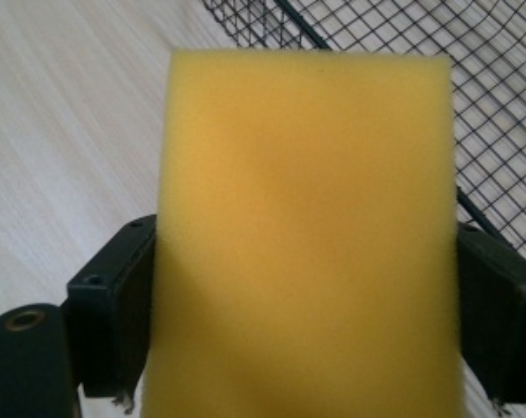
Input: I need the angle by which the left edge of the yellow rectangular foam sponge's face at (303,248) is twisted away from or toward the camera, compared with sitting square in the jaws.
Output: 0 degrees
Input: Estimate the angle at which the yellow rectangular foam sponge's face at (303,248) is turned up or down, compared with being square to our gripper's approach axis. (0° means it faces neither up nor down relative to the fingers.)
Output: 24 degrees up
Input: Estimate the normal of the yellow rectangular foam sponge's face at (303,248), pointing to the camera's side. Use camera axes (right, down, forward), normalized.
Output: x=0.02, y=-0.11, z=-0.99
